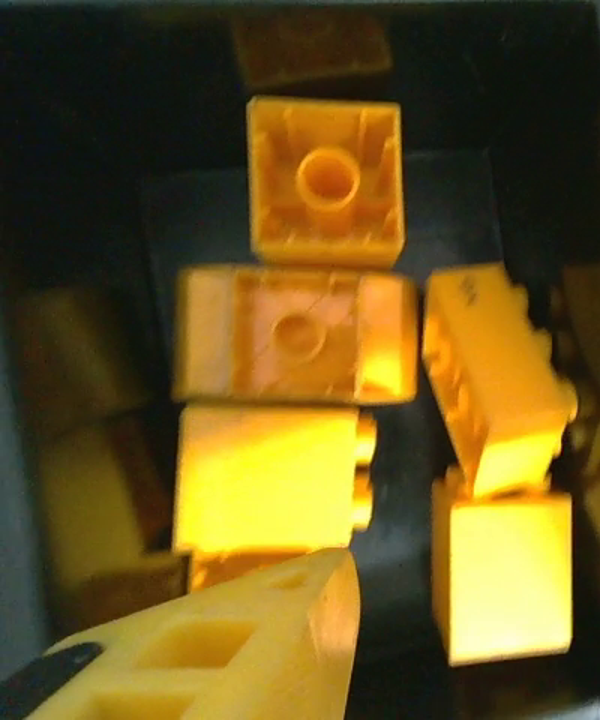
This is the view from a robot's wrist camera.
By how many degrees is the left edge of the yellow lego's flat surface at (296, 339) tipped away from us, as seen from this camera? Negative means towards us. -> 5
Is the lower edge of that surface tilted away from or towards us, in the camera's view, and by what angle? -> Towards by 3 deg
